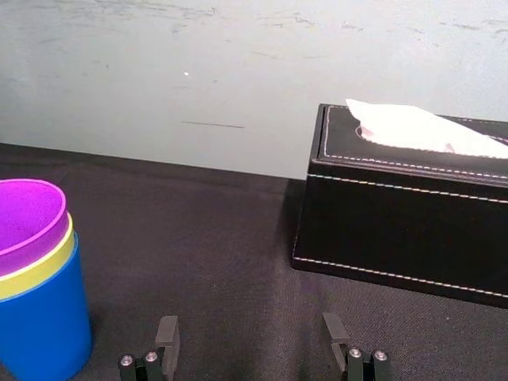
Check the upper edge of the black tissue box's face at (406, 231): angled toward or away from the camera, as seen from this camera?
toward

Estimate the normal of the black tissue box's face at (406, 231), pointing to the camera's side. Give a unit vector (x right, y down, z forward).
(-0.20, 0.50, -0.84)

